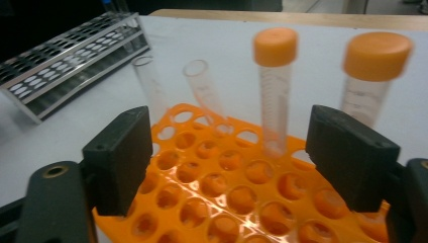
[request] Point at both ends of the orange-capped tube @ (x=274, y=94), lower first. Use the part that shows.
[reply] (x=273, y=157) and (x=274, y=28)
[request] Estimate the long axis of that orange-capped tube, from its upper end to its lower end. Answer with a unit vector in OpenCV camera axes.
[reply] [0.19, 0.68, 0.71]
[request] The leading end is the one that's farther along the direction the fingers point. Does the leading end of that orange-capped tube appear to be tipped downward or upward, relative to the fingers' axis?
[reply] down
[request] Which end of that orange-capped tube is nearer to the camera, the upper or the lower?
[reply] upper
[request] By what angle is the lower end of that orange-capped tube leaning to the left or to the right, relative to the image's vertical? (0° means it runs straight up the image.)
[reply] 0 deg
